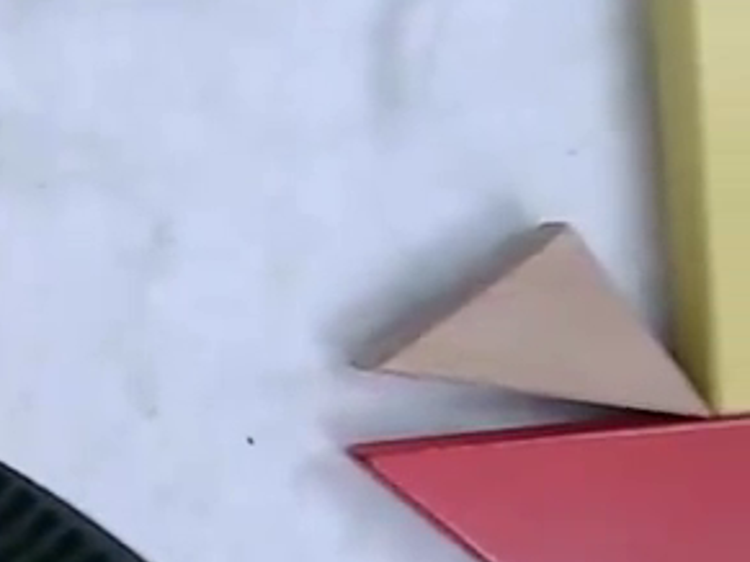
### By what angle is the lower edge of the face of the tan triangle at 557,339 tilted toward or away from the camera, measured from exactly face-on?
Away by 6 degrees

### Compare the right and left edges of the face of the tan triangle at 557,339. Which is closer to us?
Left

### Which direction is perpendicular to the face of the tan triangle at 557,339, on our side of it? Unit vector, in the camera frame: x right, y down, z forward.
[0.33, 0.04, -0.94]

